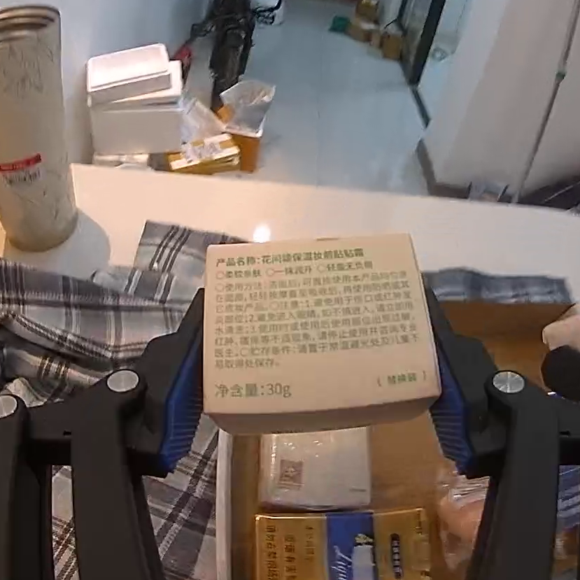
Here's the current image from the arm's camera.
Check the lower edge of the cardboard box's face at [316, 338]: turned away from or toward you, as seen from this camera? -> Toward me.
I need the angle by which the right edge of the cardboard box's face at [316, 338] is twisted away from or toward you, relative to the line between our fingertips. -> 2 degrees toward me.
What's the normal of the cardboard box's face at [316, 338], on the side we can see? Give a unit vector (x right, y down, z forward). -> x=-0.07, y=-0.41, z=-0.91
